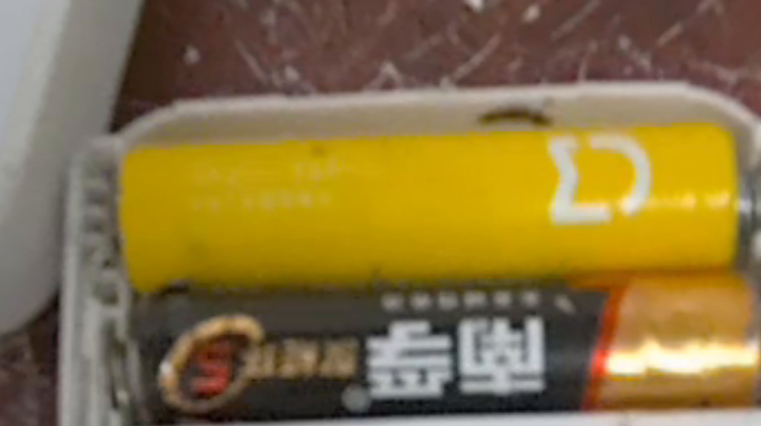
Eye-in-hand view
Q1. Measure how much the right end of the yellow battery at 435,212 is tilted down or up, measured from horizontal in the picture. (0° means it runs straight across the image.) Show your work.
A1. Ends: right 750,198; left 117,227
Result: 3 degrees up

